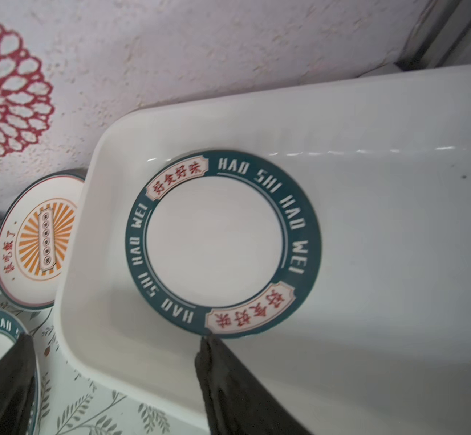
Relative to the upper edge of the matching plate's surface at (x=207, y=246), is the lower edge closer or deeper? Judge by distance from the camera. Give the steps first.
Normal (right, down, forward): x=0.03, y=-0.36, z=-0.93
Result: closer
